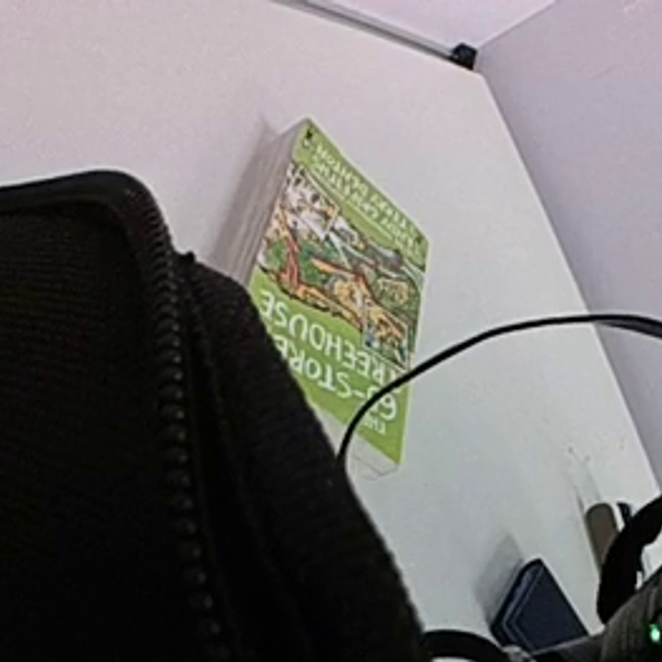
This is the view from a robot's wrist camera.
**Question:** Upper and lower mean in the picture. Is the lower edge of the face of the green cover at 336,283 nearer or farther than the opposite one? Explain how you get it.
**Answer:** Normal (right, down, forward): (0.71, -0.40, -0.58)
Result: nearer

